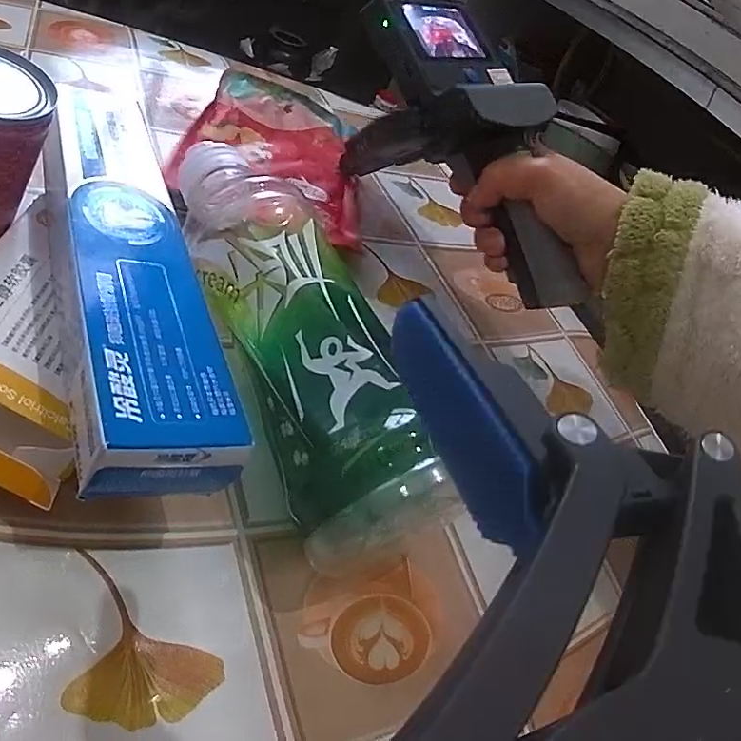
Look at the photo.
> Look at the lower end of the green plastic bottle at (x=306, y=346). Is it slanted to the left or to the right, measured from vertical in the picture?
right
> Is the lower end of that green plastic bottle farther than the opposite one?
no
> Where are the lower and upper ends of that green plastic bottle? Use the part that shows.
(x=397, y=552) and (x=207, y=139)
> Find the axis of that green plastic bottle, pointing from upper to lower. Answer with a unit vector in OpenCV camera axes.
x=0.43, y=0.80, z=-0.43
